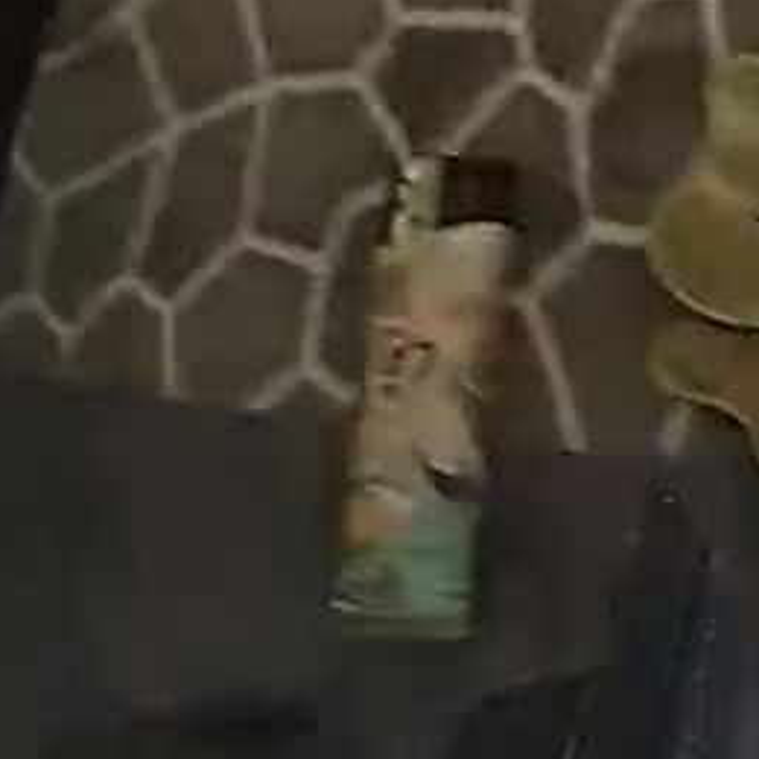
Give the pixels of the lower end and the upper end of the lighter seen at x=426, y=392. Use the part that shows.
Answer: x=398, y=632 and x=460, y=152
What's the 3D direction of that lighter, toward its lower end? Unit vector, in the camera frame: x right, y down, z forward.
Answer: (-0.14, 0.95, -0.27)
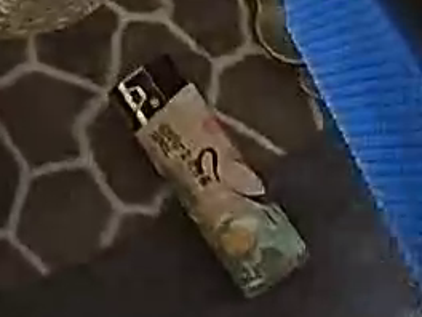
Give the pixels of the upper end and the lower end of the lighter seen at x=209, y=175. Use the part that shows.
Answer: x=138, y=68 and x=280, y=282
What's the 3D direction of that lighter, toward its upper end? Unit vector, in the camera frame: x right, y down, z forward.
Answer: (-0.55, -0.83, 0.06)
